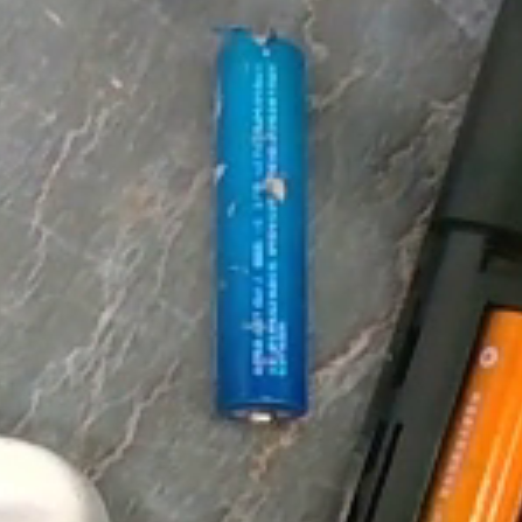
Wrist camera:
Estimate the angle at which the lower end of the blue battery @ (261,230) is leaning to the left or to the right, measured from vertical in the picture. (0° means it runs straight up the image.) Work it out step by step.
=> Ends: lower (262,418); upper (260,30)
Result: 0°
